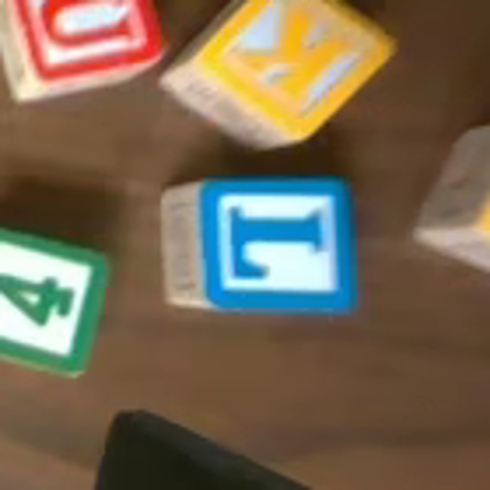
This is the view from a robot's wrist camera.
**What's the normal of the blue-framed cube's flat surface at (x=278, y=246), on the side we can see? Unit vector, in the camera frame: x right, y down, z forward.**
(0.30, -0.04, -0.95)

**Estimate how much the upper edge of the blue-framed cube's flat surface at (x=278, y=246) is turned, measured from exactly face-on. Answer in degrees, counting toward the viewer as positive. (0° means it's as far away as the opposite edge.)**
-2

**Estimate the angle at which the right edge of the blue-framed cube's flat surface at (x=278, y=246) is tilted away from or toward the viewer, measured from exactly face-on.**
19° away

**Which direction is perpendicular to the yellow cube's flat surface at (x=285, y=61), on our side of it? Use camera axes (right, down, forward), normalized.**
(0.30, -0.03, -0.95)

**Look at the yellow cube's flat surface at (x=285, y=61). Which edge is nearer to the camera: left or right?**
left

